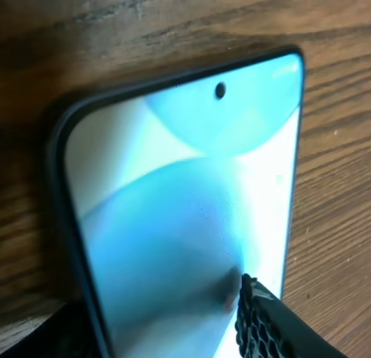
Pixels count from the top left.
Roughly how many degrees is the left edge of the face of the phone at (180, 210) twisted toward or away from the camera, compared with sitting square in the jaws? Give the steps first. Normal (right, down, forward): (0.50, 0.30, -0.81)
Line between the fingertips: (1.00, 0.01, 0.02)
Result: 29 degrees toward
